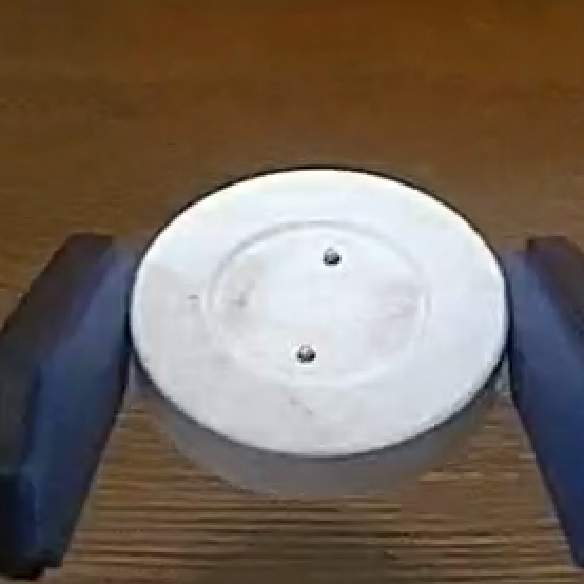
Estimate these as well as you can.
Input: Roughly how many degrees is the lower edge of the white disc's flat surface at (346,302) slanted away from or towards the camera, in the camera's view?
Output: towards the camera by 37 degrees
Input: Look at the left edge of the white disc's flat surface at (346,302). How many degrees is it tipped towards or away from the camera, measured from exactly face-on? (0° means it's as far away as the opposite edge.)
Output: away from the camera by 3 degrees
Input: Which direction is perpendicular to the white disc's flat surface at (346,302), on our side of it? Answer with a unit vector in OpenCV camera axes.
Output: [-0.06, -0.61, -0.79]
